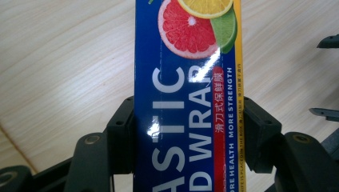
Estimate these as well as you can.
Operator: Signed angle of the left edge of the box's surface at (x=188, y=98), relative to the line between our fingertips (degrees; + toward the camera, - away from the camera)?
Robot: 3
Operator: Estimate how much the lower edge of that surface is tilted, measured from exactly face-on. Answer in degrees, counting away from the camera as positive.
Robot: -3
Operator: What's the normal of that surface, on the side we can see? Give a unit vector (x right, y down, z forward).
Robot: x=0.05, y=-0.07, z=-1.00
